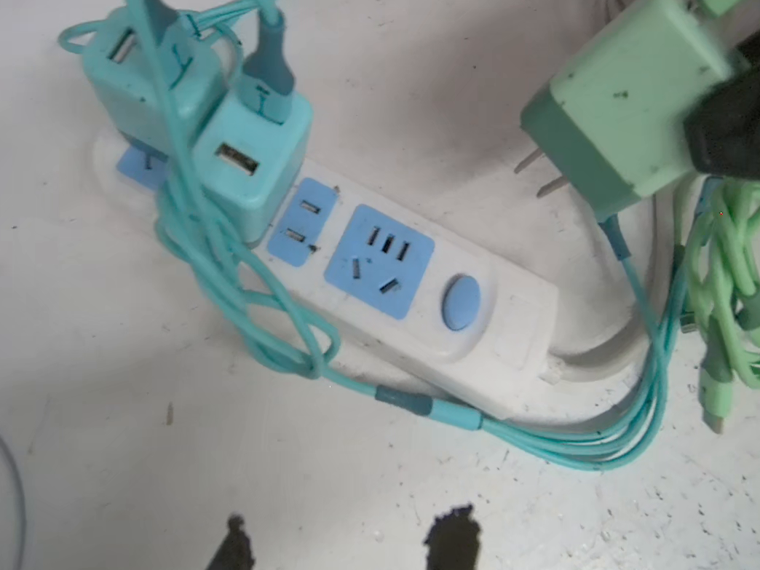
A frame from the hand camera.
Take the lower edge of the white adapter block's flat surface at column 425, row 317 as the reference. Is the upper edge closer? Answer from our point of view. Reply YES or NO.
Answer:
NO
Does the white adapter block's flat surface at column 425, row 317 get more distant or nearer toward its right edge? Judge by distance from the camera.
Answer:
more distant
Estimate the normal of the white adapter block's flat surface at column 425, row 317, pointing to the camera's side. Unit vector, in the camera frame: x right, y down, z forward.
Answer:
[0.21, -0.28, -0.94]
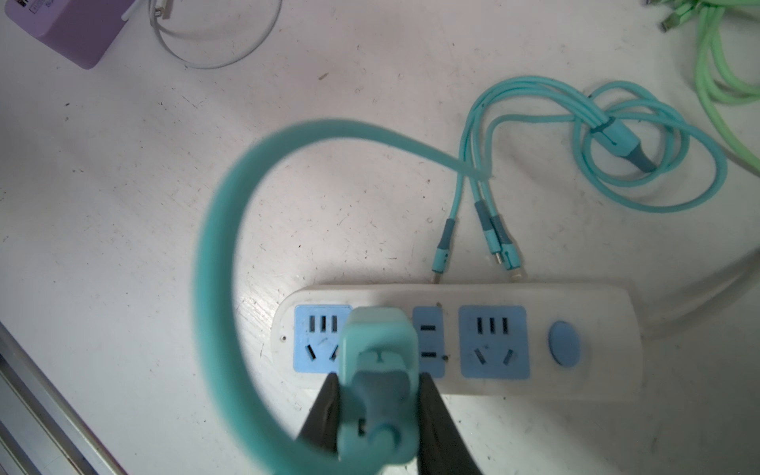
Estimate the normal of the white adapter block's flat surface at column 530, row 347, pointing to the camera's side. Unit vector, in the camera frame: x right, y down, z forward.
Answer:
[-0.11, -0.10, -0.99]
